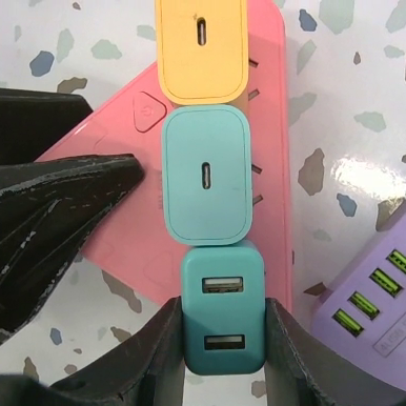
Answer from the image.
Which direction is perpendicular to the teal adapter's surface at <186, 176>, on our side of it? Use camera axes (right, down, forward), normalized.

x=-0.14, y=0.00, z=-0.99

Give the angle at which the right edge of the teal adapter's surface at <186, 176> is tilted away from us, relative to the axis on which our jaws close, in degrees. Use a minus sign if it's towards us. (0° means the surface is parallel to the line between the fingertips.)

-4

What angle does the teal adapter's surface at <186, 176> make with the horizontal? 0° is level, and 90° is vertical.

10°

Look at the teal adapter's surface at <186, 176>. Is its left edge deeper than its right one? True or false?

true

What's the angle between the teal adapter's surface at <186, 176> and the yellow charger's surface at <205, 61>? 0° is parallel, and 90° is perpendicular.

3°

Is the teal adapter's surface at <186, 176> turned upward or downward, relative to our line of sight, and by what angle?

up by 3°

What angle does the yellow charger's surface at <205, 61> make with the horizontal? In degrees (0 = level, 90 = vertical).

7°

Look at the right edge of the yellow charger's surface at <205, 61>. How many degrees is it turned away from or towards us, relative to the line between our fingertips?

towards by 7°

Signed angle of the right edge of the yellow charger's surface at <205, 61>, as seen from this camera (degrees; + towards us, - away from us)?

11

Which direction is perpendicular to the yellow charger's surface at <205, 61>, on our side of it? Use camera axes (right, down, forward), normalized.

x=-0.18, y=-0.03, z=-0.98

